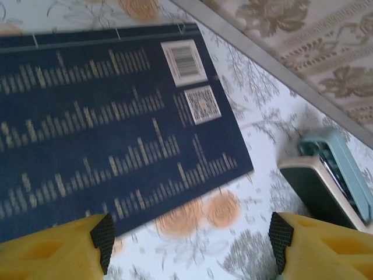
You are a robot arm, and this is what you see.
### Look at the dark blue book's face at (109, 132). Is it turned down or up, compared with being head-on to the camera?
Up.

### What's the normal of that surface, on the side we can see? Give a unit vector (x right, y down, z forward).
x=0.43, y=-0.14, z=-0.89

